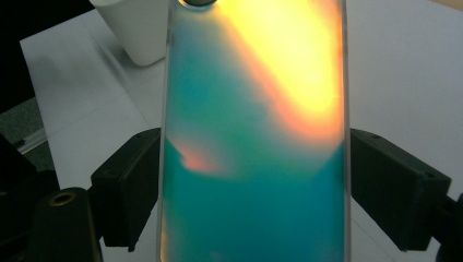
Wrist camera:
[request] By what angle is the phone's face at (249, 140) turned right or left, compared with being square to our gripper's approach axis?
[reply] 3 deg left
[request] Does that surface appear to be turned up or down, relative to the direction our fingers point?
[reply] Up
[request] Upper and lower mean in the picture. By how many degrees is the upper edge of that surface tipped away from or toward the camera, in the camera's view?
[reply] 5 deg away from the camera
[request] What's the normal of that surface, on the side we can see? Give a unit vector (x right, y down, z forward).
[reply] (-0.03, -0.12, -0.99)
